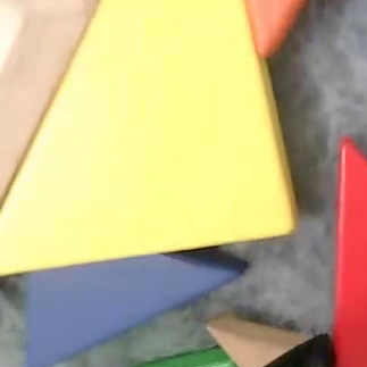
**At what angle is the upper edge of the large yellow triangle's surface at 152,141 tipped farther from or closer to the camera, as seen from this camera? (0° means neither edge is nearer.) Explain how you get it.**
Normal (right, down, forward): x=-0.36, y=0.29, z=-0.89
Result: 14° closer to the camera

